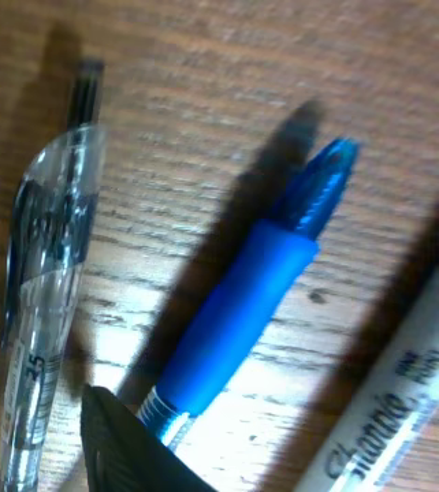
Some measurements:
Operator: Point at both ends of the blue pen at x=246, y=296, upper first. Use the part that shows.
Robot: x=348, y=139 and x=155, y=435
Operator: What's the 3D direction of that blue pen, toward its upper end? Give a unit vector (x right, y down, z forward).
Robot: (0.48, -0.87, -0.11)
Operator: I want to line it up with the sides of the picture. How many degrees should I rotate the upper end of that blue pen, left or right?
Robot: Turn it 33 deg left
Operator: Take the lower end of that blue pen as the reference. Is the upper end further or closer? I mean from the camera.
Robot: Closer
